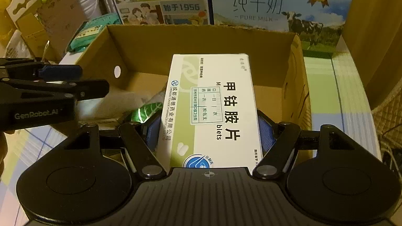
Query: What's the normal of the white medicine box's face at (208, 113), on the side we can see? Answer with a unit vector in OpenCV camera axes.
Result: [-0.05, -0.49, -0.87]
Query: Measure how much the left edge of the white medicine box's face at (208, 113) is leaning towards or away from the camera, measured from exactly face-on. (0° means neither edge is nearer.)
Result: 1 deg away from the camera
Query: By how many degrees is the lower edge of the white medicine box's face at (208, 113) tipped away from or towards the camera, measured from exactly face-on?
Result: 29 deg towards the camera
